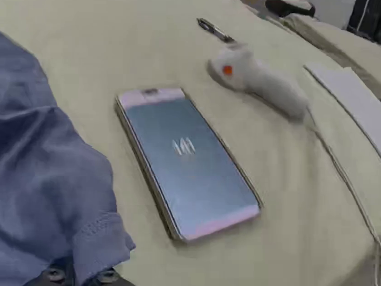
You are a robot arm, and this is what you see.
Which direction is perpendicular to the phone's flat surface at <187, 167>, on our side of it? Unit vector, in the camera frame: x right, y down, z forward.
(0.27, -0.68, -0.68)
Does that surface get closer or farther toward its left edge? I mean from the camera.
Closer
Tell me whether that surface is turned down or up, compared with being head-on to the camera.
Up
